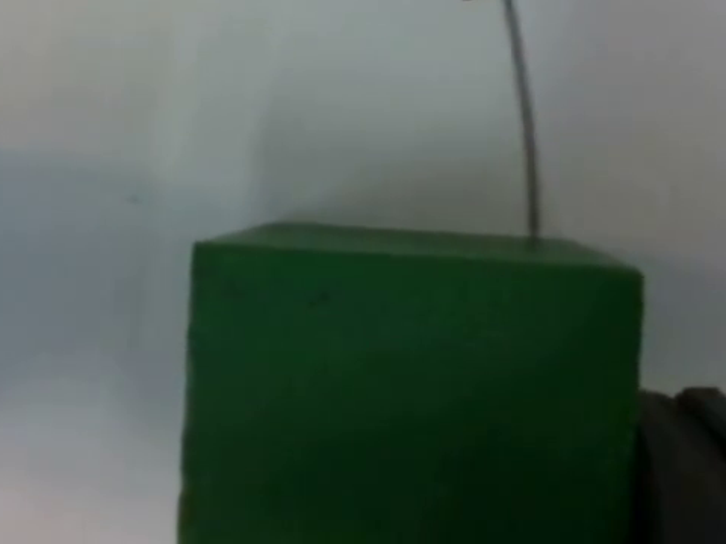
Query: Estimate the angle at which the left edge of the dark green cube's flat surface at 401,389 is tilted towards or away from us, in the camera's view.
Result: Away from us by 1°.
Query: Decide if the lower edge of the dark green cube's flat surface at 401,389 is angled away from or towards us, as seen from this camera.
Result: Away from us.
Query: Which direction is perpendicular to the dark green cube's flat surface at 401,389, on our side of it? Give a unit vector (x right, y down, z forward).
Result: x=-0.05, y=0.07, z=-1.00
